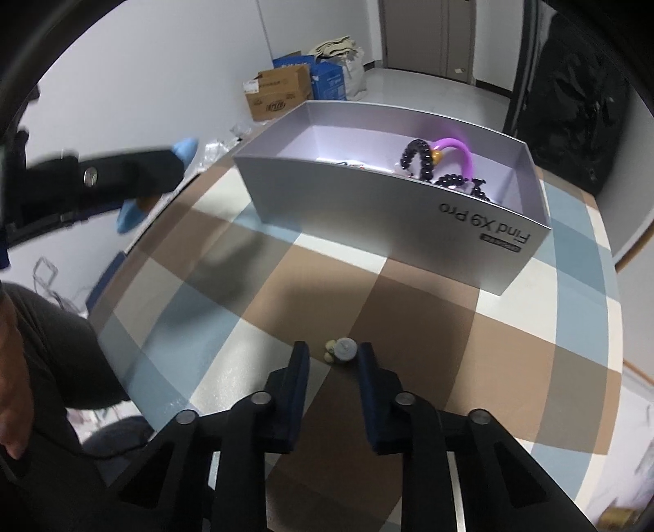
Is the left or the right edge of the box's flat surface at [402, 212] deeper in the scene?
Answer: left
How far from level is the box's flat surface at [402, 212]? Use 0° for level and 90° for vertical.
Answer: 89°
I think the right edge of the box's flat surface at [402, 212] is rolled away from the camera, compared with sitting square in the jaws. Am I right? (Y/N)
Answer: N
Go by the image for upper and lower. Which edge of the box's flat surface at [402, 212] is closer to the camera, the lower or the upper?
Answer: upper
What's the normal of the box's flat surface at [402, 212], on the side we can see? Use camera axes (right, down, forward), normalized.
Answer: [-0.43, 0.77, -0.47]
